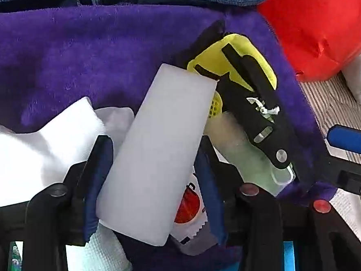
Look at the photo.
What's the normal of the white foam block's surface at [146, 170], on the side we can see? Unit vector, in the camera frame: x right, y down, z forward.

x=0.10, y=-0.17, z=-0.98

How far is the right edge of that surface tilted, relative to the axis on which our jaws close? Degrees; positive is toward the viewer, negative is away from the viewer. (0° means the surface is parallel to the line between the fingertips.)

1

